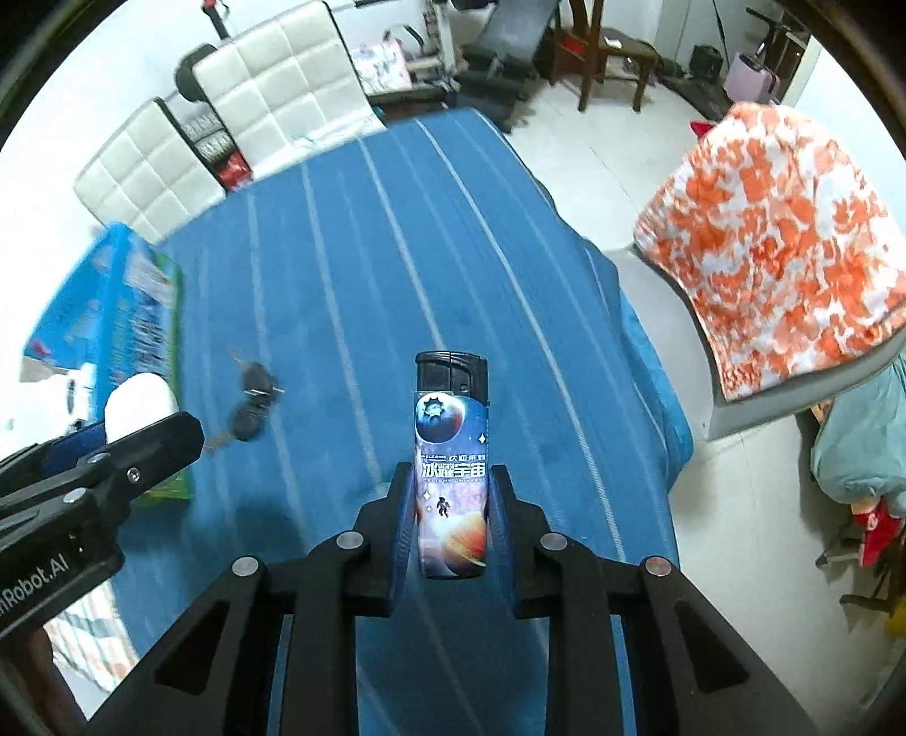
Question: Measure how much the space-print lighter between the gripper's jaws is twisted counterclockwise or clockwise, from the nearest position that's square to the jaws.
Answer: 2° CCW.

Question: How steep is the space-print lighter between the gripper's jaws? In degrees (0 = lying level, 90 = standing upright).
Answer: 8°.

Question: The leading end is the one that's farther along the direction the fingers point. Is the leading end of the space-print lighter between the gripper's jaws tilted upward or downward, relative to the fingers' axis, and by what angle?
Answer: 70° up.

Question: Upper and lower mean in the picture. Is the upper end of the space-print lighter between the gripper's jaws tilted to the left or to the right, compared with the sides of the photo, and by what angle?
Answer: 2° left.

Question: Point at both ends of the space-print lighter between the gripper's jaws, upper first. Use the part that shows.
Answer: (448,351) and (455,579)

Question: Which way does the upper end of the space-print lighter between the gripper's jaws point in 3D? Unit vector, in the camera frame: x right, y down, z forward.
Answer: x=-0.03, y=-0.99, z=0.14

